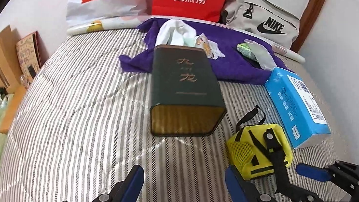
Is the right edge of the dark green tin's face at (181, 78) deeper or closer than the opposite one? deeper
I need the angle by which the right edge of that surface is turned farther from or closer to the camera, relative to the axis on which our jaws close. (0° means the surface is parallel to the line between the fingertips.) farther by 8 degrees
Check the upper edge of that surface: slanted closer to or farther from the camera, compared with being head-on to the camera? farther
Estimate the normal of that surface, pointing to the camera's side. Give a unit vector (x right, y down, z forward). x=0.13, y=-0.66, z=-0.74
